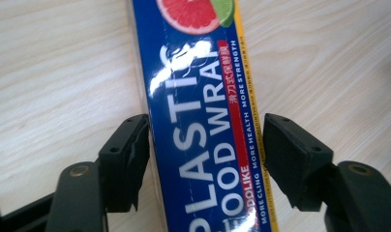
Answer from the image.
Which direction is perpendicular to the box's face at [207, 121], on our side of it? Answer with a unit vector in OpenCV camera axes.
x=0.22, y=-0.11, z=-0.97
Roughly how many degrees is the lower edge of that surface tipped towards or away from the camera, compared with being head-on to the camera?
towards by 5°
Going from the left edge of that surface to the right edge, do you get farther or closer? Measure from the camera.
farther
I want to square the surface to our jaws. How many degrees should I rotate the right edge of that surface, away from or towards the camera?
turn it towards the camera by 10°
